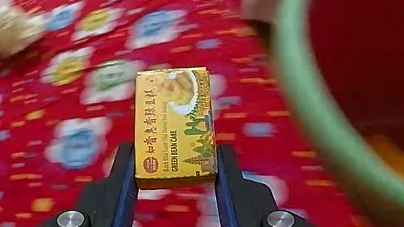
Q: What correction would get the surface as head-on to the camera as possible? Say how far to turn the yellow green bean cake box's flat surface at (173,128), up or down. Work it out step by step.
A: Normal (right, down, forward): (-0.06, -0.49, -0.87)
Result: turn it down by 27°
